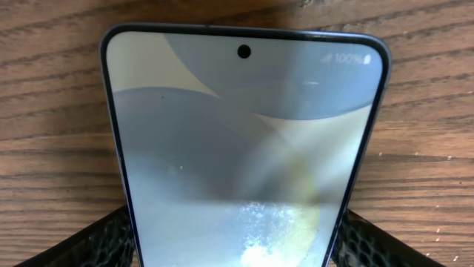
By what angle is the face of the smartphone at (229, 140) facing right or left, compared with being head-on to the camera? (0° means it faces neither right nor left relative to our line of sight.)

4° left

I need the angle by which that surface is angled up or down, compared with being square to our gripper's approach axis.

1° down

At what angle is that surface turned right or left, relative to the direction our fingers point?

2° left

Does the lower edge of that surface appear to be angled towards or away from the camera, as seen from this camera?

Away

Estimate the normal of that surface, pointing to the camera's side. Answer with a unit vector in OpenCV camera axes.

x=-0.04, y=0.45, z=-0.89

